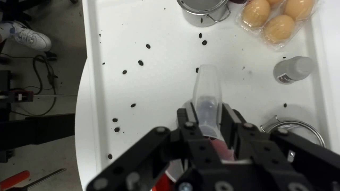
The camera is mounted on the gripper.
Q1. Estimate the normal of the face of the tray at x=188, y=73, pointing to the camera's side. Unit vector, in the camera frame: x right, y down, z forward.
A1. [-0.18, -0.03, -0.98]

